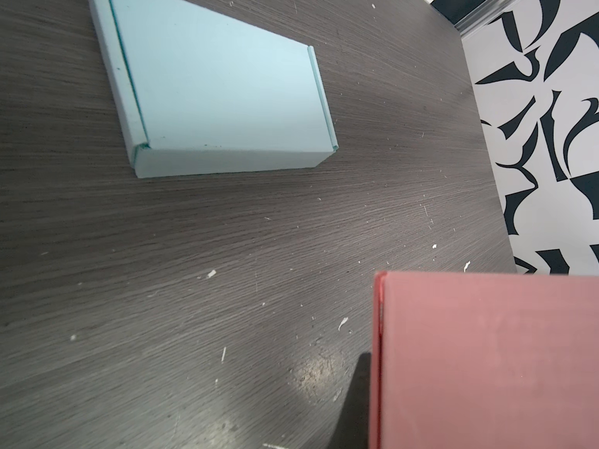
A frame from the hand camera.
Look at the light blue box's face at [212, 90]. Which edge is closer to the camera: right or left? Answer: Left
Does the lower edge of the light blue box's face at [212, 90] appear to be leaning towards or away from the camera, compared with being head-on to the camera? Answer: Towards
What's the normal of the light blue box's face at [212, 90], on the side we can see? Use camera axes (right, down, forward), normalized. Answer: [0.50, -0.17, -0.85]
